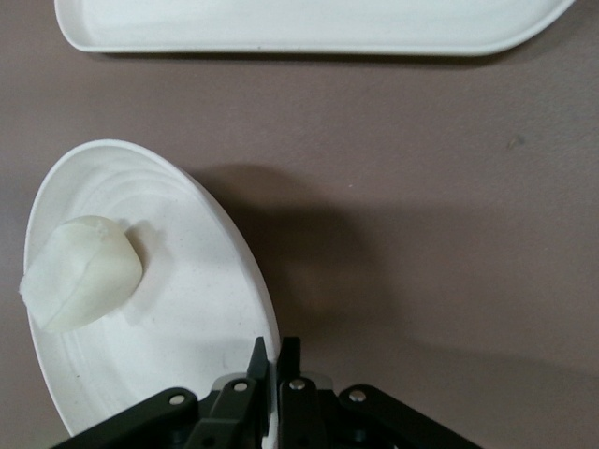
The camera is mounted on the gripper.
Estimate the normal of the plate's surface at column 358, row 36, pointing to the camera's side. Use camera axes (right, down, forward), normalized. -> x=-0.44, y=0.12, z=-0.89
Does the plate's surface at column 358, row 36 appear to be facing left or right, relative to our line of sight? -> left
